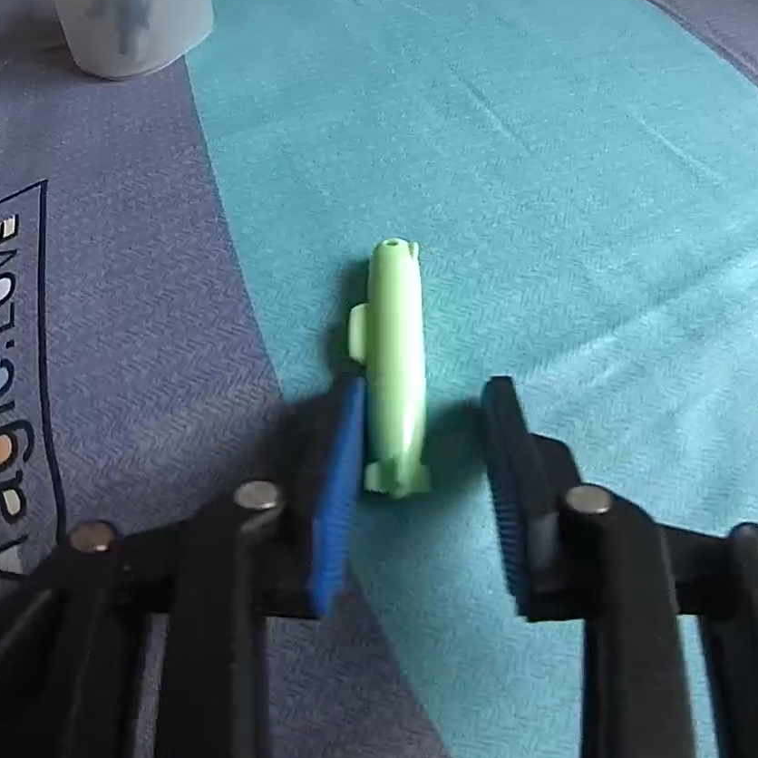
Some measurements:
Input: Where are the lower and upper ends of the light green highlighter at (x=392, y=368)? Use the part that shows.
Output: (x=398, y=497) and (x=387, y=238)
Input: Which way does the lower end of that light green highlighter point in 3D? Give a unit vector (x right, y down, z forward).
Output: [0.02, 0.93, -0.38]
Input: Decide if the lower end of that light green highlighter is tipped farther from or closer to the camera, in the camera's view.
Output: Closer.
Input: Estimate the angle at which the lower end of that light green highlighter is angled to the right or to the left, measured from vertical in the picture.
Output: 2 deg right.
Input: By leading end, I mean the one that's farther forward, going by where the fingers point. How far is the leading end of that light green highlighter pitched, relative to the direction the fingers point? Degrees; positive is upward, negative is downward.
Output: 40
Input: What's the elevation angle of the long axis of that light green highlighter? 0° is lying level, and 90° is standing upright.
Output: 3 deg.
